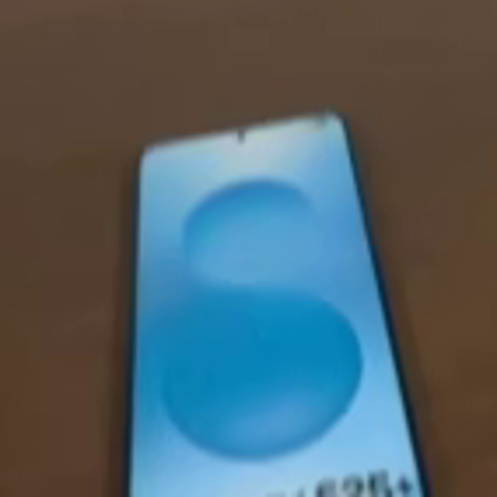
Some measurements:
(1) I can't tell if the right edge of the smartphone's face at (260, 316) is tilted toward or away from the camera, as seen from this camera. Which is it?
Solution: toward
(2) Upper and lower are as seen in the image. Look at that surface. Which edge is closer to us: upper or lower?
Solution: lower
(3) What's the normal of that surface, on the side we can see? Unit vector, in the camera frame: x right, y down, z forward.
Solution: [-0.16, -0.69, -0.70]
